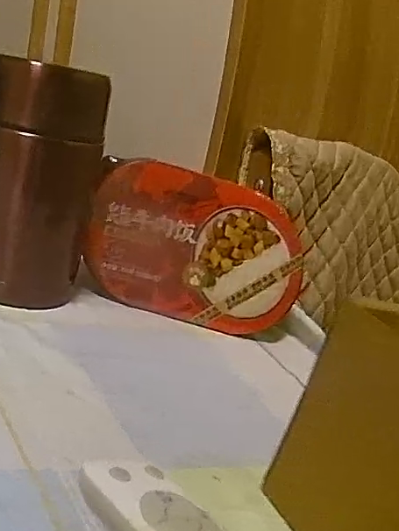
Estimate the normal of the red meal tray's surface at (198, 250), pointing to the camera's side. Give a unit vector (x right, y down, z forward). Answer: [0.26, 0.08, -0.96]
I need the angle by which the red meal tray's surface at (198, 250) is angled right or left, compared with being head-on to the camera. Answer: right by 15 degrees
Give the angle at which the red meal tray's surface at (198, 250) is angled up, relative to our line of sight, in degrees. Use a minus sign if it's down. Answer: -3
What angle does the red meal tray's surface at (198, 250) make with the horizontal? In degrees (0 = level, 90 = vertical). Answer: 75 degrees
